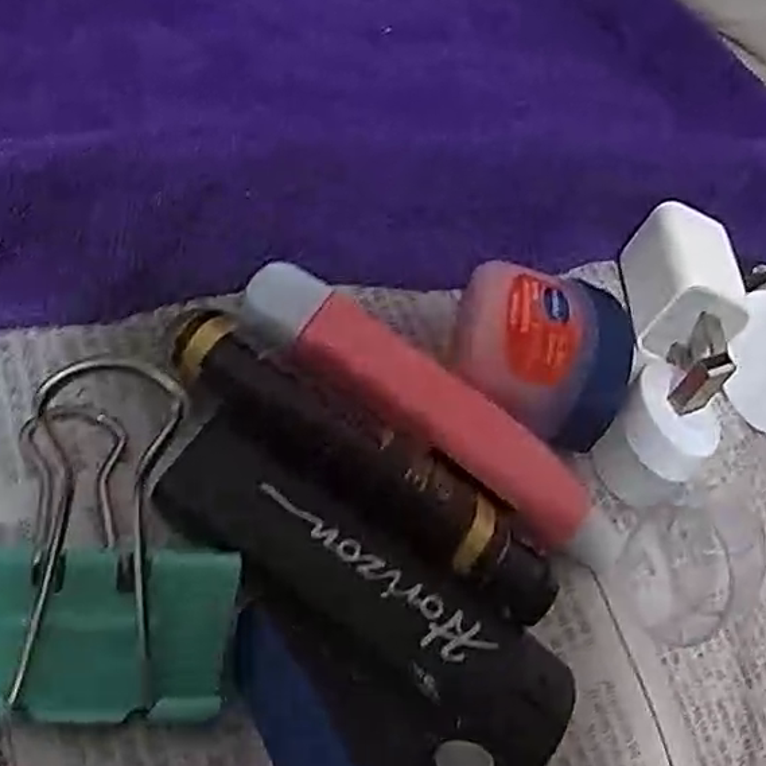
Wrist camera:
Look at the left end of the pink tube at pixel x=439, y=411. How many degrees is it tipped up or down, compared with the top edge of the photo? 37° up
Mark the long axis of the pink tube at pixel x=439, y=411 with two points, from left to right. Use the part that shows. x=252, y=279 and x=615, y=551
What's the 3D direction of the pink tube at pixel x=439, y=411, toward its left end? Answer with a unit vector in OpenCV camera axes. x=-0.82, y=-0.57, z=0.00
